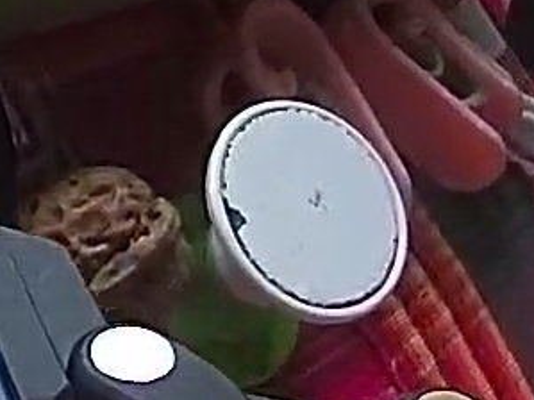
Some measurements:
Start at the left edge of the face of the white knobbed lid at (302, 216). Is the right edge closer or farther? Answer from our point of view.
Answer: farther
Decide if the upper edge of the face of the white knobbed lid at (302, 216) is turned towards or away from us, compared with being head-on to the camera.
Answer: away
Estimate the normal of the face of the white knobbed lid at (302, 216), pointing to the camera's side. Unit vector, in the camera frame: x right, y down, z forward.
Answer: [0.55, -0.43, -0.72]
